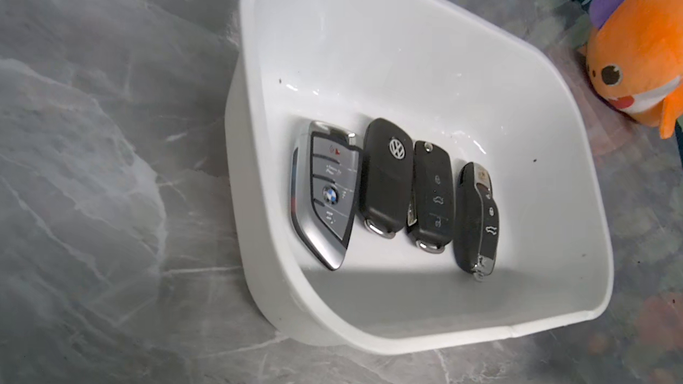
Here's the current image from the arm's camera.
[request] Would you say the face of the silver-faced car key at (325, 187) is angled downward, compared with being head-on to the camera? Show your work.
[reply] Normal (right, down, forward): (0.54, -0.40, -0.74)
Result: No
